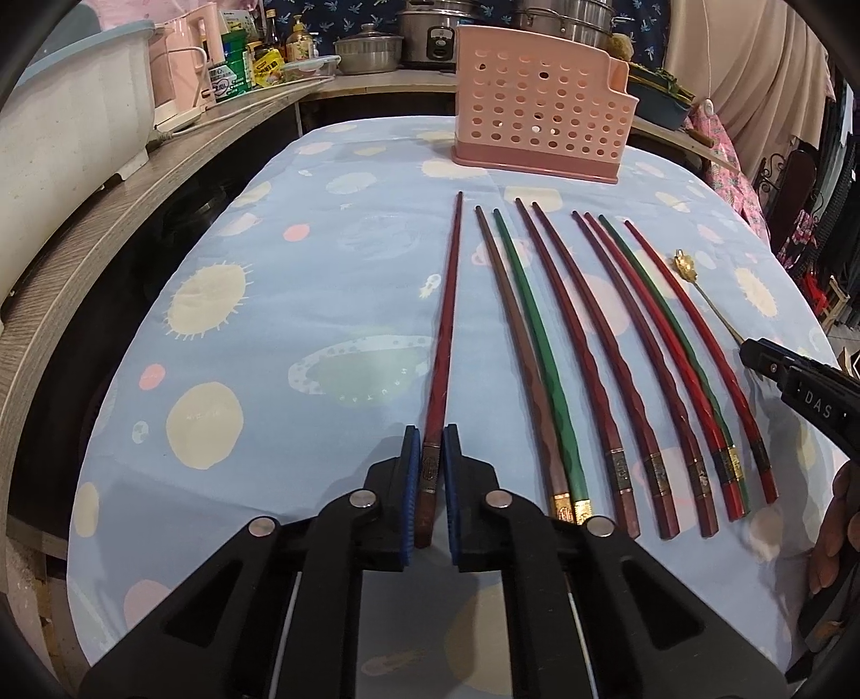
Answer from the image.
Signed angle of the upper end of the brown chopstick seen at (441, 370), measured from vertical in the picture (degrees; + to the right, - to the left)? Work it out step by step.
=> Ends: upper (460, 191); lower (419, 547)
Result: 6
